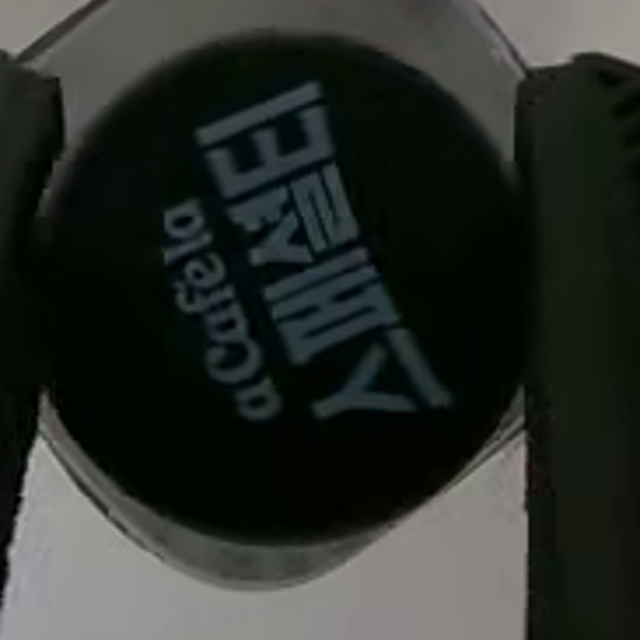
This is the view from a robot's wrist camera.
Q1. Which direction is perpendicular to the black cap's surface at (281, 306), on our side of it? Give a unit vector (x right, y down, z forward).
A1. [0.02, 0.28, -0.96]

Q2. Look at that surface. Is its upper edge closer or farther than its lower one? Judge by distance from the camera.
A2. Closer.

